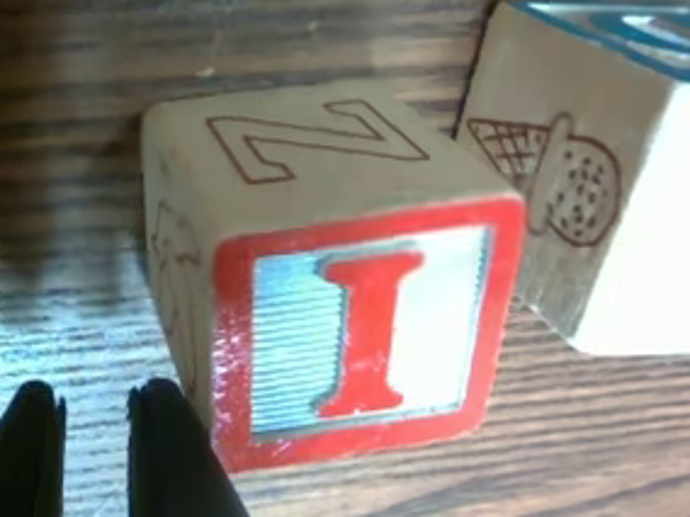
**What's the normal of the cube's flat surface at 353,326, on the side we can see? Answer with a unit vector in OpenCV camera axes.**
(0.37, 0.49, -0.79)

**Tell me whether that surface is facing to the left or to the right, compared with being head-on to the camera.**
to the right

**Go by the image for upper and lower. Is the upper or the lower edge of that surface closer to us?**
the upper edge

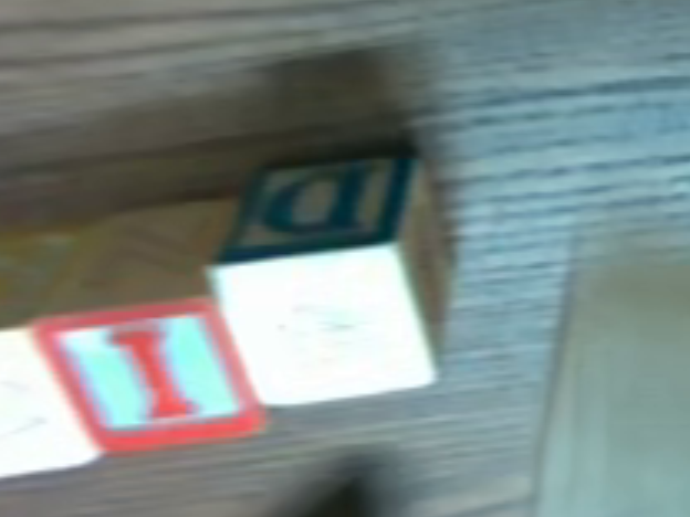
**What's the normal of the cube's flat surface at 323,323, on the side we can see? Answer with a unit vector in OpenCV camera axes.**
(-0.17, 0.58, -0.80)

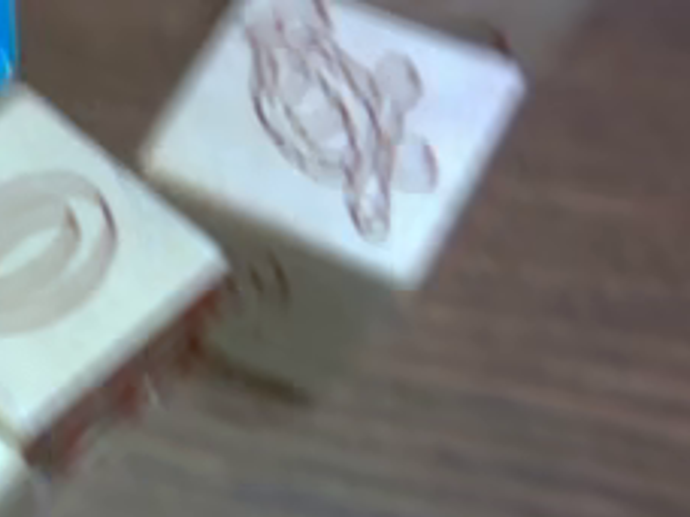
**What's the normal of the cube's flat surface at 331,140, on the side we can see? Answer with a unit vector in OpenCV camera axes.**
(0.32, -0.51, -0.80)

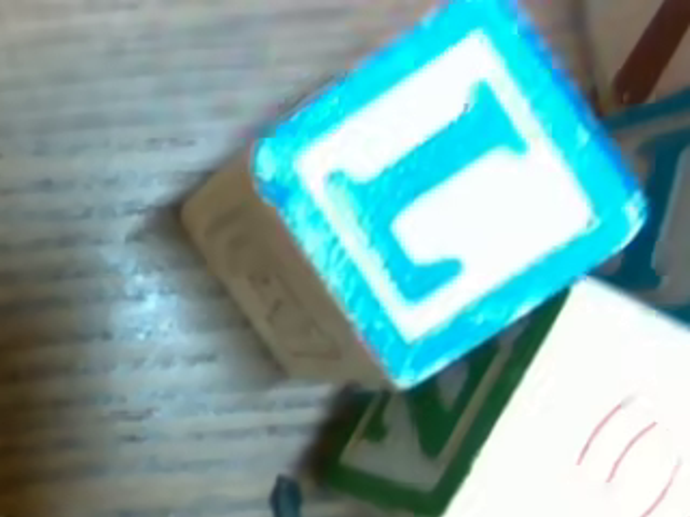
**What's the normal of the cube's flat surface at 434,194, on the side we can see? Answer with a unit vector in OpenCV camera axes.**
(0.40, -0.10, -0.91)

